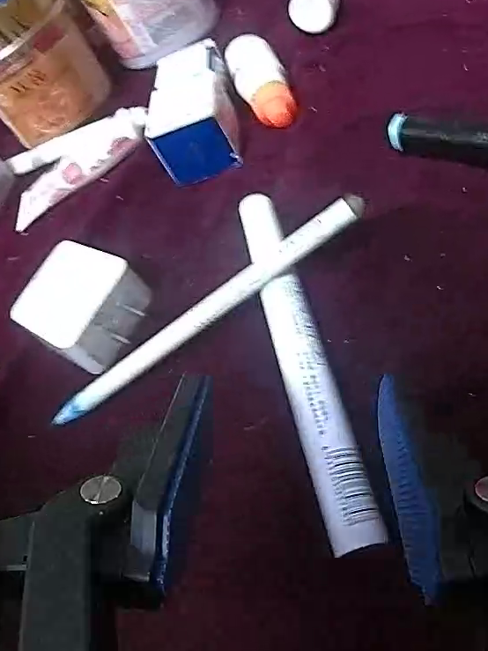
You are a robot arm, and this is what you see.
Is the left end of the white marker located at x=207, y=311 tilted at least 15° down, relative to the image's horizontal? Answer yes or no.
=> Yes.
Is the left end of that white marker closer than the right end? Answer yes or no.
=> No.
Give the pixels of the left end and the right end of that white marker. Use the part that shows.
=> x=54, y=423 and x=362, y=199
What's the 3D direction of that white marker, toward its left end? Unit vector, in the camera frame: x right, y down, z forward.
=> x=-0.79, y=0.56, z=0.25
